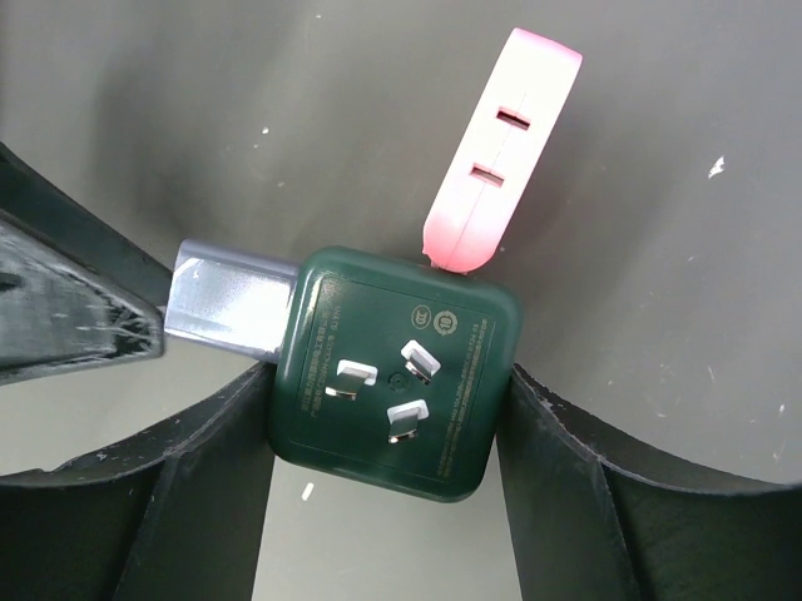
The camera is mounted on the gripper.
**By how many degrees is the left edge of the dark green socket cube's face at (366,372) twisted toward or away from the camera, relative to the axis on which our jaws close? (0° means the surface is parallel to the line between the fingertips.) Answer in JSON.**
{"direction": "away", "degrees": 4}

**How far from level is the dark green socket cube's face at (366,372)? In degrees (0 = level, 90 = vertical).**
12 degrees

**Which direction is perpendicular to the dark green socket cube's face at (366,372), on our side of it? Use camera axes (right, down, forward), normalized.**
(-0.05, 0.06, -1.00)

